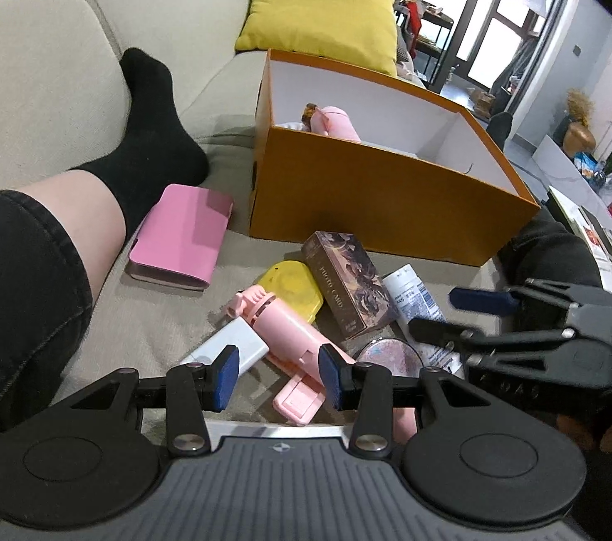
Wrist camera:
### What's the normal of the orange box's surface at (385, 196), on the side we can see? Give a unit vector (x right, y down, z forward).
x=0.07, y=0.83, z=-0.55

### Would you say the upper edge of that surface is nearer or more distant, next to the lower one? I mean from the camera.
Nearer

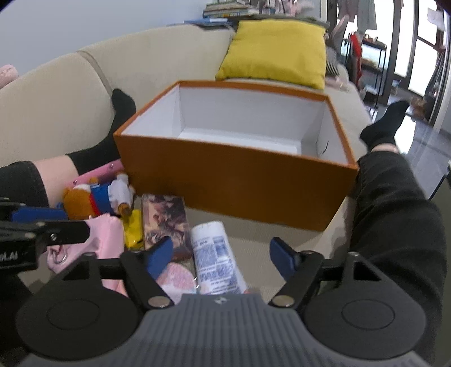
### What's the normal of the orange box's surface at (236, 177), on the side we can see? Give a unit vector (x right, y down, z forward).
x=-0.25, y=0.68, z=-0.69

